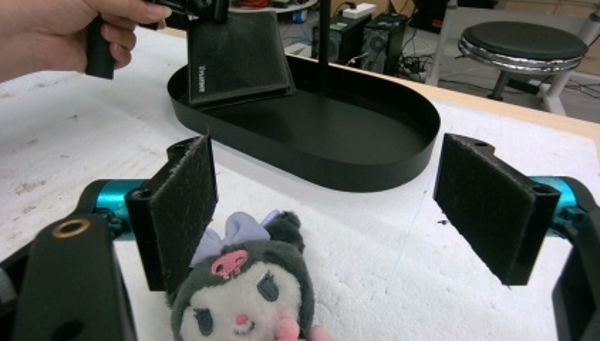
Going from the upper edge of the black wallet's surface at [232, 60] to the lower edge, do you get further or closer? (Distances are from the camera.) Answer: closer
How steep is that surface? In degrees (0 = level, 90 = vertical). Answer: 30 deg
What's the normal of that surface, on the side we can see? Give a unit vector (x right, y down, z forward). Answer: x=0.00, y=-0.32, z=-0.95
